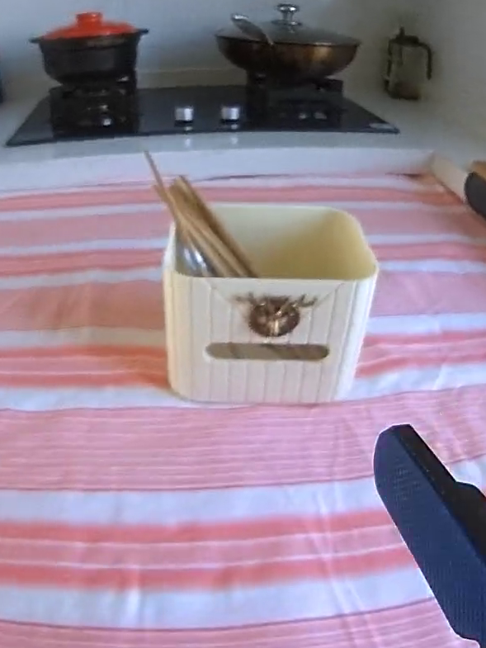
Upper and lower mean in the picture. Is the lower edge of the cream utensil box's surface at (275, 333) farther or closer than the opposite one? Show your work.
Normal (right, down, forward): x=0.01, y=0.61, z=-0.79
Result: farther
